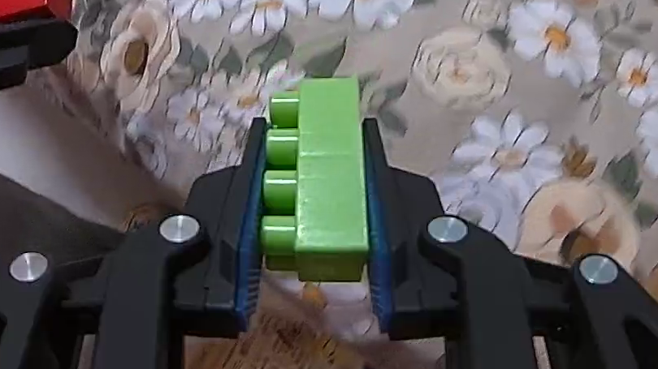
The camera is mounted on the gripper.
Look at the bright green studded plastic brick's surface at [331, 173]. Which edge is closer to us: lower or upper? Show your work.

Normal (right, down, forward): [-0.05, -0.49, -0.87]
Result: The lower edge

